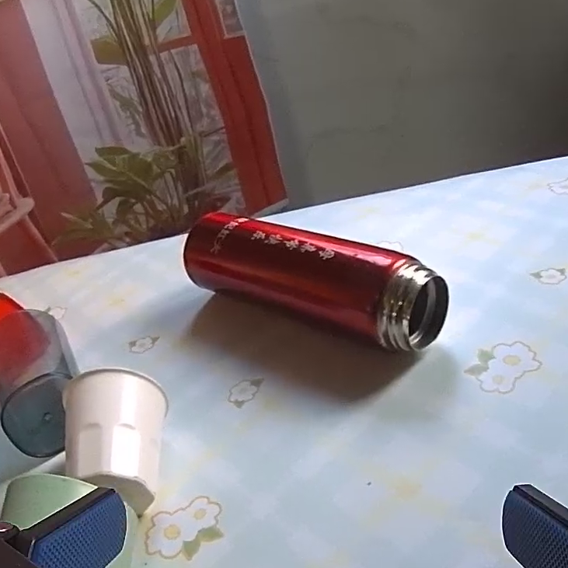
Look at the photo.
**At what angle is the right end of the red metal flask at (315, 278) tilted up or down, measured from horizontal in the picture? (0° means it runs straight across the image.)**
18° down

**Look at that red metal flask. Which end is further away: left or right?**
The left end

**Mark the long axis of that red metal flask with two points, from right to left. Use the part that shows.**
(443, 321) and (186, 237)

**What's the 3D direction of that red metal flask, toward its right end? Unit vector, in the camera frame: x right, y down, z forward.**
x=0.72, y=0.25, z=-0.65

